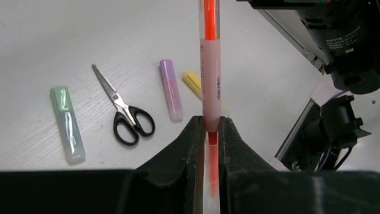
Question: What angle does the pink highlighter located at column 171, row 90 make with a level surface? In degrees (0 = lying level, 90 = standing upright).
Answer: 7 degrees.

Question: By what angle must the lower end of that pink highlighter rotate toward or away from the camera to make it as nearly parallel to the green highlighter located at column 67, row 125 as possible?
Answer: Turn it away from the camera by 1 degree.

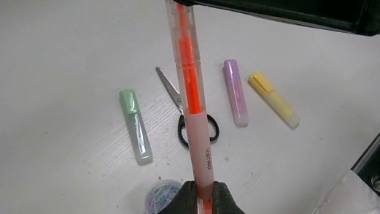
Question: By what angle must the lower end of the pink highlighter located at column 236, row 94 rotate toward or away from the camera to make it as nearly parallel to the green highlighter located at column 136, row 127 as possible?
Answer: Turn it away from the camera by 1 degree.

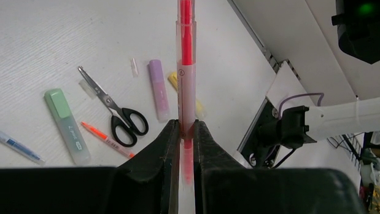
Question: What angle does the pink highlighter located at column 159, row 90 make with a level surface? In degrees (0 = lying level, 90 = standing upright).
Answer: 6 degrees.

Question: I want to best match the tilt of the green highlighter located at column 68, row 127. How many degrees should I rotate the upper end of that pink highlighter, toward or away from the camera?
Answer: Turn it toward the camera by 5 degrees.

